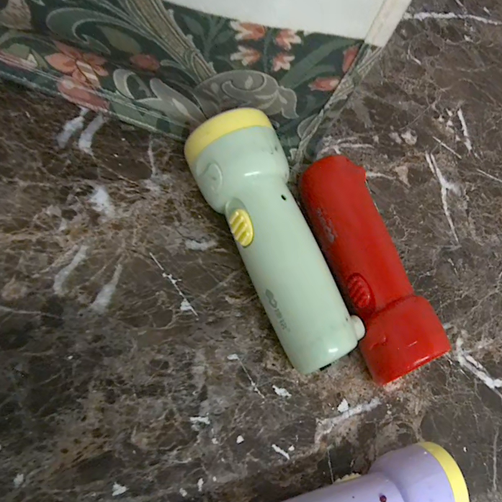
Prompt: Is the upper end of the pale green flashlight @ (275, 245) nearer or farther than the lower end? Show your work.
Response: Ends: upper (215, 117); lower (331, 363)
Axis, lower to upper (right, down, forward): x=-0.43, y=-0.89, z=0.17
Result: Farther.

